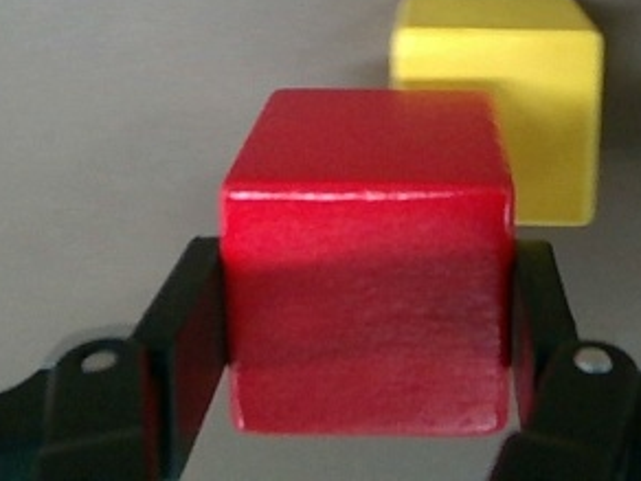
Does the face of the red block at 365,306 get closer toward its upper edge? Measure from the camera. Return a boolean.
True
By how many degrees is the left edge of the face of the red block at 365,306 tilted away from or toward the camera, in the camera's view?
4° away from the camera.
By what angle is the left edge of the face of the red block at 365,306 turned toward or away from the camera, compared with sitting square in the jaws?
0°.
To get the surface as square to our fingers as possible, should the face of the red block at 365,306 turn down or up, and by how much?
Turn it 4° up.
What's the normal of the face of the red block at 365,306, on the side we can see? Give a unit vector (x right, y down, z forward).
x=-0.11, y=0.46, z=-0.88
